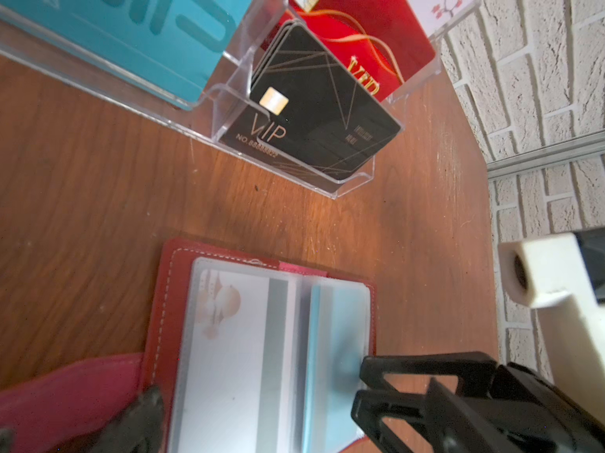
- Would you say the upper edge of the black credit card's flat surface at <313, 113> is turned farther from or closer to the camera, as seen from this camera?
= Closer
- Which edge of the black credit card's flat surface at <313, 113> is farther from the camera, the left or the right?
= Right
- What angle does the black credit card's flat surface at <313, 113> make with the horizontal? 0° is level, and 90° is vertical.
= 63°
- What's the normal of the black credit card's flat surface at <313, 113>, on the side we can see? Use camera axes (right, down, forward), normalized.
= [0.30, 0.79, -0.53]
